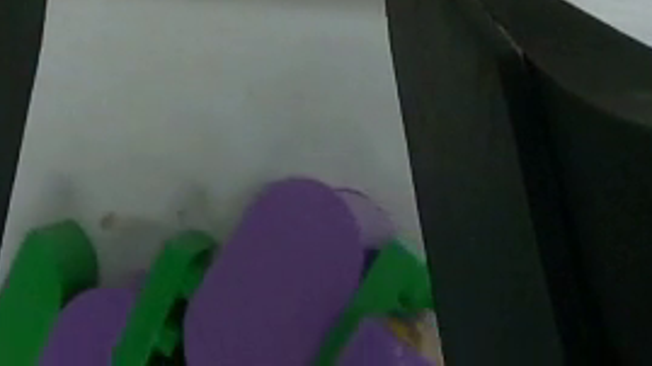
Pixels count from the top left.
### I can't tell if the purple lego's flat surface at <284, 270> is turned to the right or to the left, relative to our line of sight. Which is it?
To the left

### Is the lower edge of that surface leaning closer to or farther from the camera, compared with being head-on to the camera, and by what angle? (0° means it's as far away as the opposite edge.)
Closer to the camera by 1 degree

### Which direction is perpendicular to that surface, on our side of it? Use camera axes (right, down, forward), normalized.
(-0.36, -0.08, -0.93)

